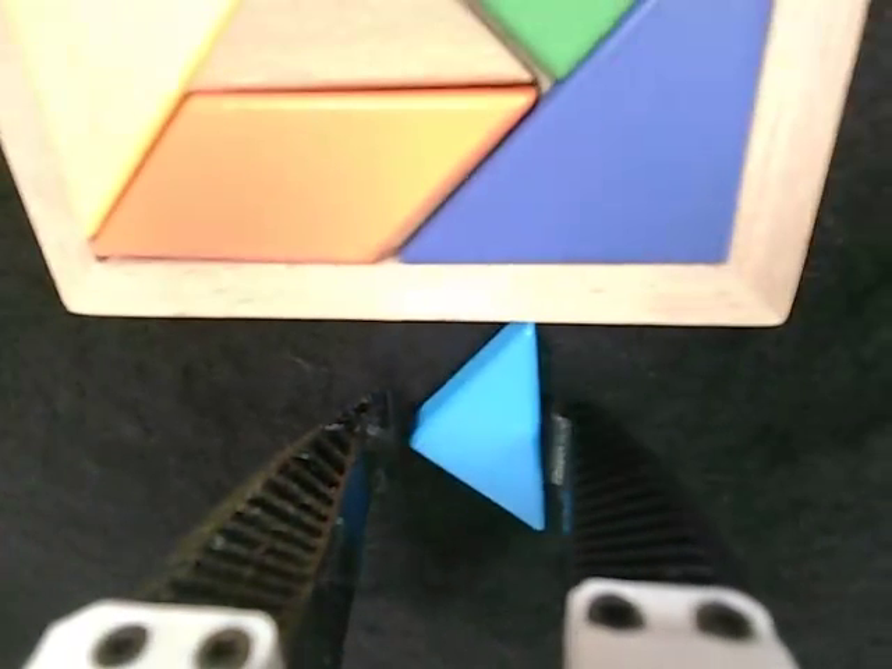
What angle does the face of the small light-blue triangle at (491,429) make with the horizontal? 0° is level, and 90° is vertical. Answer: 2°.
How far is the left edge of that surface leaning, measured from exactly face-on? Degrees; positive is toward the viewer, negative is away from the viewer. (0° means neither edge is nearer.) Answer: -3
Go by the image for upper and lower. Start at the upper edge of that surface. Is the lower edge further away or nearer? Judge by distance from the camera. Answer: Further away.
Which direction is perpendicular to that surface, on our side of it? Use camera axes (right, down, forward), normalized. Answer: x=-0.10, y=0.49, z=-0.87
